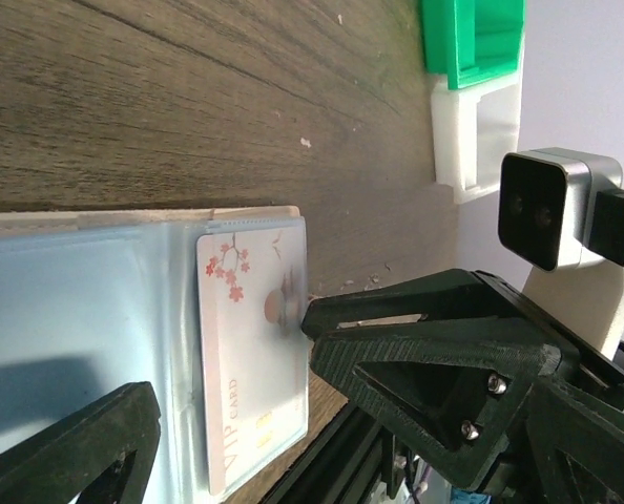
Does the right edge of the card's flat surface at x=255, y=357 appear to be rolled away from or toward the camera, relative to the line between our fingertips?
away
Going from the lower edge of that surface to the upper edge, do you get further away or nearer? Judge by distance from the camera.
nearer
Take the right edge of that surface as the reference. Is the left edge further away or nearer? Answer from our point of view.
nearer
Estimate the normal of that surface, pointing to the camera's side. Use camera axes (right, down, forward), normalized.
x=0.86, y=0.10, z=-0.49
